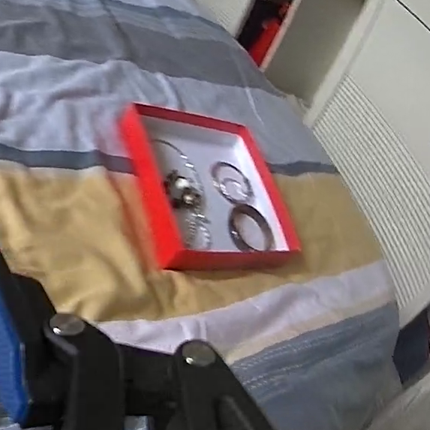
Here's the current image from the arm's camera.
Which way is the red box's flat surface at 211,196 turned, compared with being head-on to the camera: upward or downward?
up

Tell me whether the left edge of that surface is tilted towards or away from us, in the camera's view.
towards

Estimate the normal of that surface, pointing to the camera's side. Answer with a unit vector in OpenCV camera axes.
[0.58, -0.57, -0.58]

